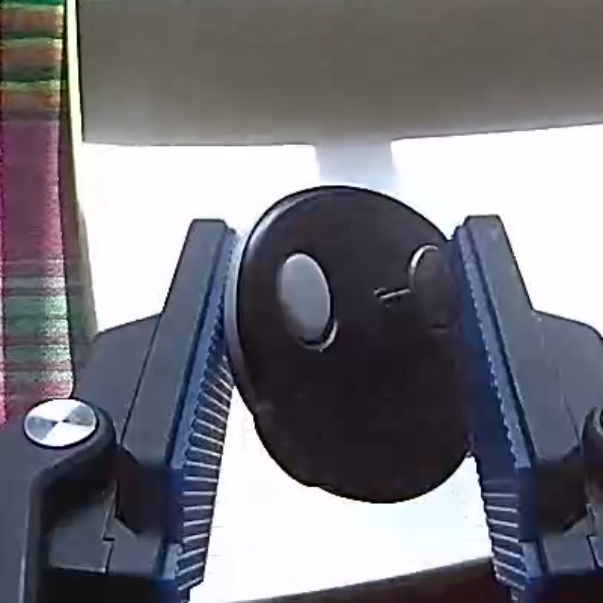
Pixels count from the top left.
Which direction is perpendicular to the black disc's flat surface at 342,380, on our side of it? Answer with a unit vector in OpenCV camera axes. [0.27, 0.17, -0.95]
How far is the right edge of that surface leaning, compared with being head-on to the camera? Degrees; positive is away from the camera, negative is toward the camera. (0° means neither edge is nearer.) 19
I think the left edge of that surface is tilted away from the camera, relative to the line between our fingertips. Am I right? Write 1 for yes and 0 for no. 0
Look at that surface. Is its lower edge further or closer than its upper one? Further.
